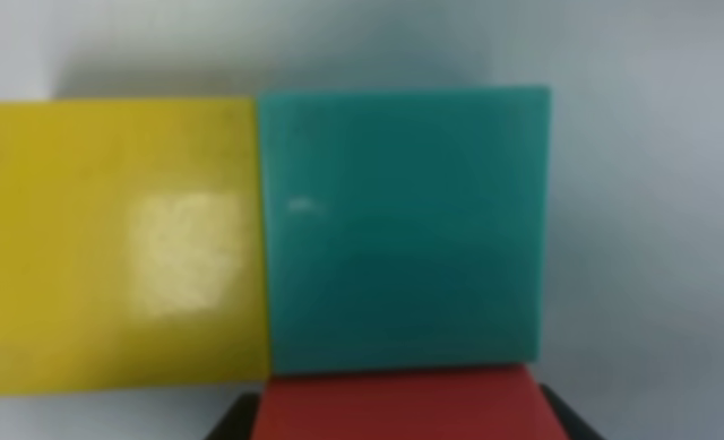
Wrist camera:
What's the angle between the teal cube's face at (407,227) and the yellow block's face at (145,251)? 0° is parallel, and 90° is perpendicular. 1°.
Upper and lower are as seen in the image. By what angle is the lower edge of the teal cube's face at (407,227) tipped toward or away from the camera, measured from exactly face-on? 11° away.
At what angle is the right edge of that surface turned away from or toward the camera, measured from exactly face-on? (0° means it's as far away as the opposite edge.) 7° away.
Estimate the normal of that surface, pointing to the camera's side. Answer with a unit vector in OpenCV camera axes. x=0.06, y=0.17, z=-0.98
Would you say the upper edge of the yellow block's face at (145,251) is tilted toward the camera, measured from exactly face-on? Yes.
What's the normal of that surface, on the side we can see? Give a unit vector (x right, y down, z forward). x=0.07, y=0.16, z=-0.99
